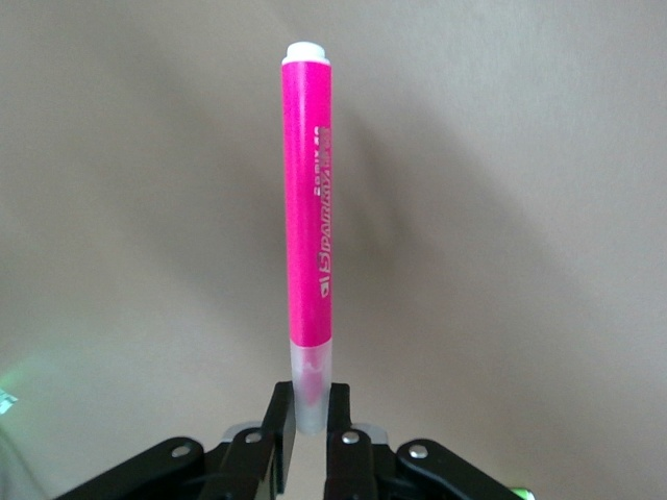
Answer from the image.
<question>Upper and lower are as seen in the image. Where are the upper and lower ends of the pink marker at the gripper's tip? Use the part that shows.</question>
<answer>x=305, y=42 and x=312, y=433</answer>
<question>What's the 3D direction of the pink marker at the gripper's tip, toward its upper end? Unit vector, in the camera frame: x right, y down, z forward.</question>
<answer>[0.00, -0.97, -0.26]</answer>
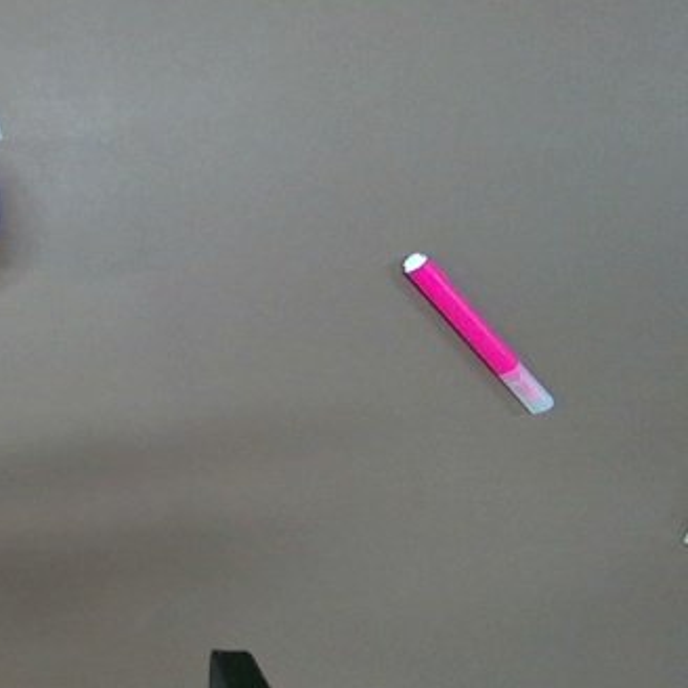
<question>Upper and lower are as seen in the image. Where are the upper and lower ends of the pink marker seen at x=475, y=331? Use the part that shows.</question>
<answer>x=408, y=257 and x=547, y=410</answer>
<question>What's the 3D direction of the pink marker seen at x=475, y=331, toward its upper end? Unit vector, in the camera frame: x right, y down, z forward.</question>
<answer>[-0.62, -0.71, -0.32]</answer>
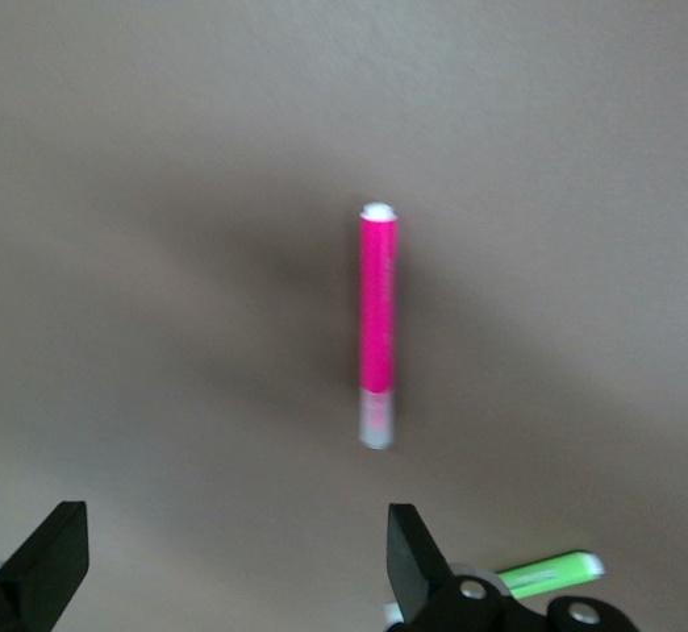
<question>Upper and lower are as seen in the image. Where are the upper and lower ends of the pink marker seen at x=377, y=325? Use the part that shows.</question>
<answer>x=378, y=203 and x=376, y=448</answer>
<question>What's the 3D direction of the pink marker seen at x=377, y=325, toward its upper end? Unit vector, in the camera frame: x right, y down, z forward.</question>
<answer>[-0.02, -0.92, -0.40]</answer>
